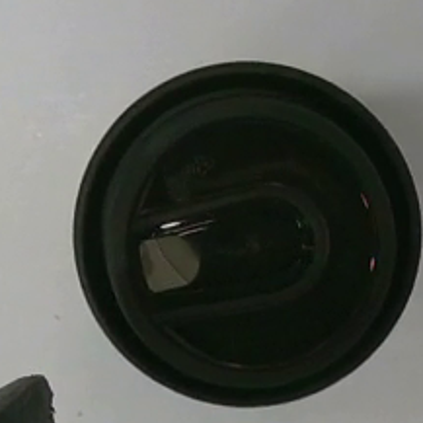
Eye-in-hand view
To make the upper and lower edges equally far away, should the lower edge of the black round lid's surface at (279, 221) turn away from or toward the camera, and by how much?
turn it toward the camera by 8°
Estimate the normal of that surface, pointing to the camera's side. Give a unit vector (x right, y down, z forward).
(-0.02, 0.12, -0.99)
